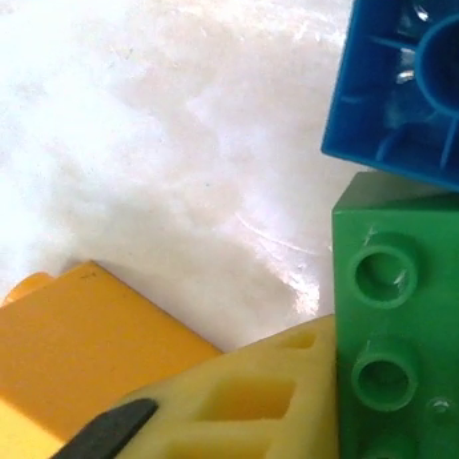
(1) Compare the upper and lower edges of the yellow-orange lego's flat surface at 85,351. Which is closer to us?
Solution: The lower edge
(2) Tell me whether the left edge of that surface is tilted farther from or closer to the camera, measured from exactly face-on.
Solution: Closer to the camera
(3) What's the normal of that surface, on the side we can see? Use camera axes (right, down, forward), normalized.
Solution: x=0.40, y=-0.72, z=-0.57
